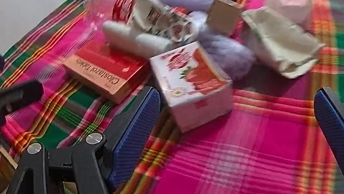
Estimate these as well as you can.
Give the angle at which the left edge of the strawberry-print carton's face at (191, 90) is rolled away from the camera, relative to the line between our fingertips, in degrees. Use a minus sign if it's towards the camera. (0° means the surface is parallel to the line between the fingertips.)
3
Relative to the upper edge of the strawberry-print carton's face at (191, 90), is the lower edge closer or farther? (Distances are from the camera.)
Closer
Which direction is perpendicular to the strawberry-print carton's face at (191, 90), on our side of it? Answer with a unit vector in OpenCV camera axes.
(-0.22, -0.66, -0.72)
